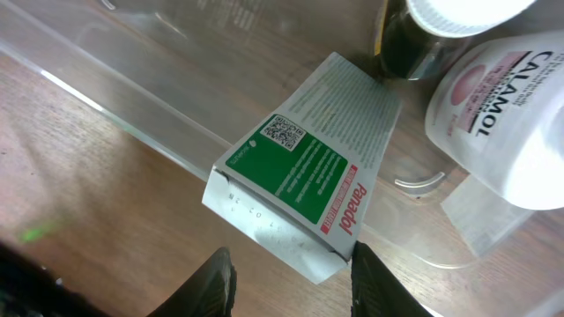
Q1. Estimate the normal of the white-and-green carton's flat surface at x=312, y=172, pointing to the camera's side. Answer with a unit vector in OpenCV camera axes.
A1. (0.35, -0.61, -0.71)

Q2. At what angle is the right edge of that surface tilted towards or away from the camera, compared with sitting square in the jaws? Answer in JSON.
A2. {"direction": "away", "degrees": 20}

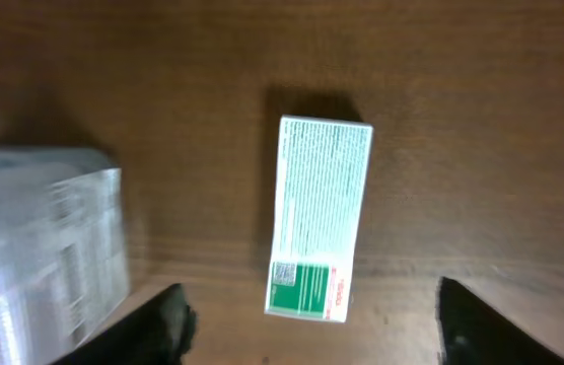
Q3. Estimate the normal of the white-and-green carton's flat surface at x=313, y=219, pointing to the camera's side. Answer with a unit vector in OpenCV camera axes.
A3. (-0.09, 0.19, -0.98)

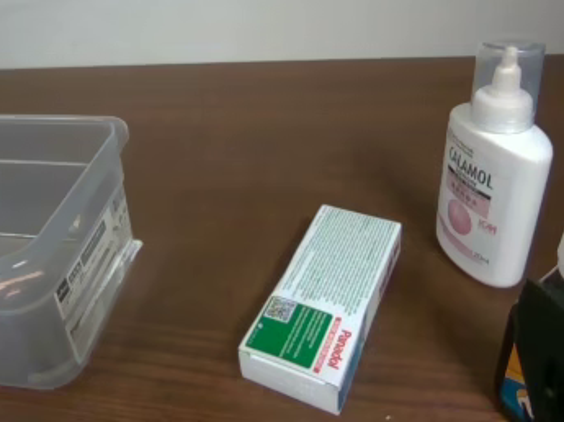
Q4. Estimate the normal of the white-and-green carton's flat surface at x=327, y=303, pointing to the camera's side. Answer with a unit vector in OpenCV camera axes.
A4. (-0.04, -0.77, -0.63)

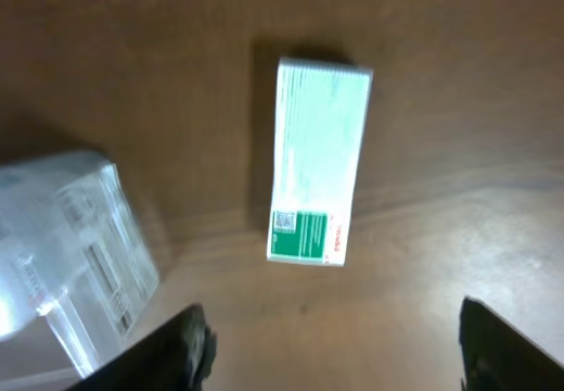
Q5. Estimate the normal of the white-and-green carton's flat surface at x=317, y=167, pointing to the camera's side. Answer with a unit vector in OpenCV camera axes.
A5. (-0.06, 0.33, -0.94)

